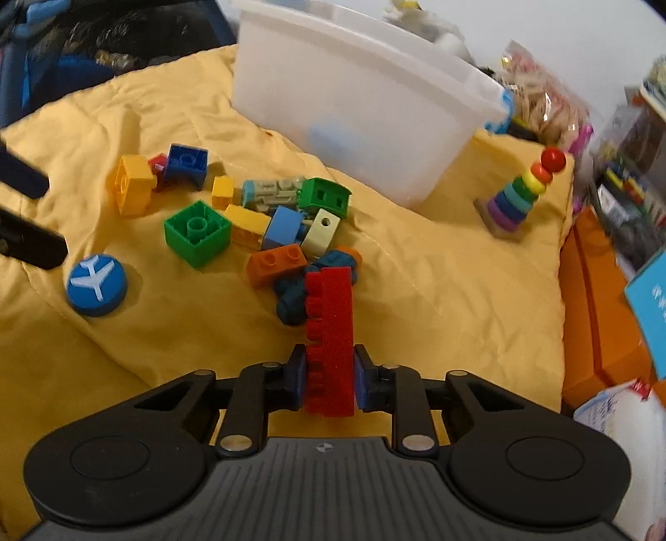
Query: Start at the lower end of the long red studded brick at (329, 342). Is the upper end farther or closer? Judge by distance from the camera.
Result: Farther
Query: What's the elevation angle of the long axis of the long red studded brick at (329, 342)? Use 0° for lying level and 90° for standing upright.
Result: 14°
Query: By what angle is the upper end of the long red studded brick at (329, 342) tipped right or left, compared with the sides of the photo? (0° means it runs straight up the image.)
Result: Left by 1°
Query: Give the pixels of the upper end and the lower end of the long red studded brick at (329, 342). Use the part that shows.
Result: (328, 266) and (331, 417)
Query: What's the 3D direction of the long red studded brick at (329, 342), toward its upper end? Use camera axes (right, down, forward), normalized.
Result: (-0.02, -0.92, 0.38)
